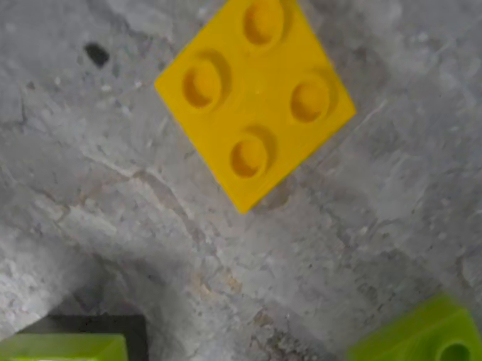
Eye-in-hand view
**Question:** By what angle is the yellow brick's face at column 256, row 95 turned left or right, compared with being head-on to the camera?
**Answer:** 3 deg left

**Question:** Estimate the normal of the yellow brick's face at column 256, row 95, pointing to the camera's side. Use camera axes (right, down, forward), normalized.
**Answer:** (-0.09, -0.06, -0.99)

